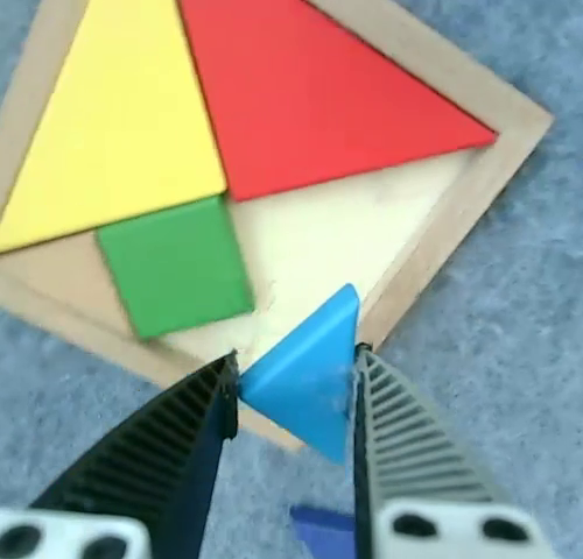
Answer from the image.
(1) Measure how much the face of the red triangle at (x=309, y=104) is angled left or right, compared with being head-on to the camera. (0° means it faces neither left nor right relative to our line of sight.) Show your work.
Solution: Normal (right, down, forward): x=0.03, y=0.38, z=-0.92
Result: Right by 3 deg.
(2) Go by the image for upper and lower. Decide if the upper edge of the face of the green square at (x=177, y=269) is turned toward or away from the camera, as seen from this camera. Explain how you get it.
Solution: Normal (right, down, forward): x=0.01, y=0.39, z=-0.92
Result: Toward the camera.
